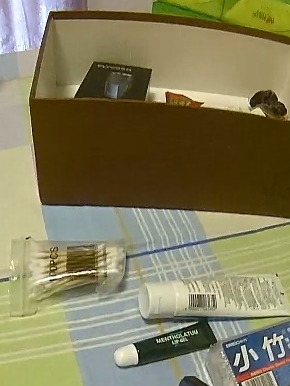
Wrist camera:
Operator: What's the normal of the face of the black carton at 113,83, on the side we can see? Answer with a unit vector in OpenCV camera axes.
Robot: x=0.13, y=-0.71, z=-0.69
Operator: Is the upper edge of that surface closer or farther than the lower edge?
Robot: farther
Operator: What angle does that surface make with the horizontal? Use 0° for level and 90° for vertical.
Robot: 1°
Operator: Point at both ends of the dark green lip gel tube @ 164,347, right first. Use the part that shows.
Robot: 214,330 and 114,362
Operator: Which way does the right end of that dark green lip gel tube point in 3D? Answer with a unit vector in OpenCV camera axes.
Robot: x=0.87, y=-0.12, z=0.48
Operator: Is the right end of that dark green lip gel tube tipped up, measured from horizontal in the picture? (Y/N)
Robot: Y
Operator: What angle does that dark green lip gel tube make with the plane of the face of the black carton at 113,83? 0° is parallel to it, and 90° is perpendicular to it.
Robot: 8°
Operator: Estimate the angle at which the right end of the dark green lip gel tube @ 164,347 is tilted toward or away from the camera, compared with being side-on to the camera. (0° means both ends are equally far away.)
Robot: away from the camera by 27°
